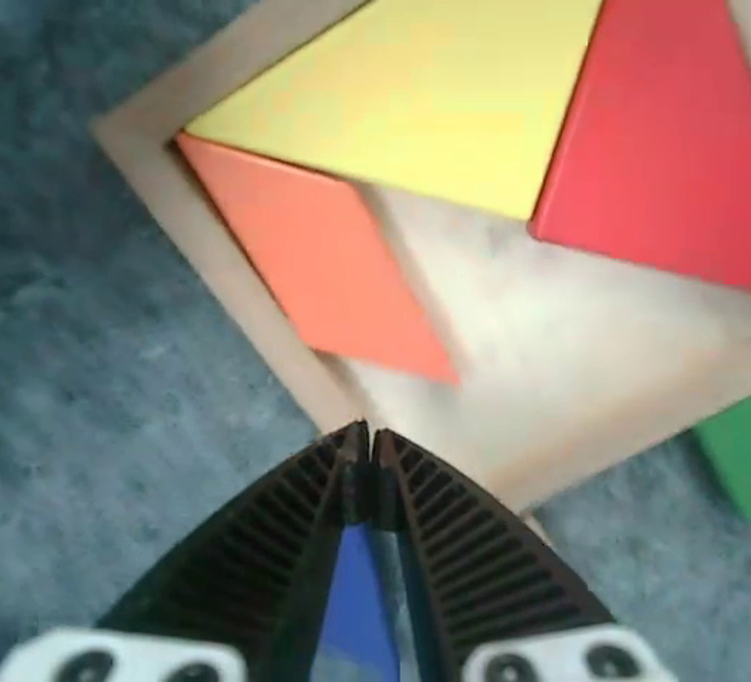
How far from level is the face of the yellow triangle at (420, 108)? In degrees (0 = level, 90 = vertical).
1°

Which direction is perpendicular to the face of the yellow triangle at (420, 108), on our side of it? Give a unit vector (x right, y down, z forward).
x=-0.04, y=0.36, z=-0.93

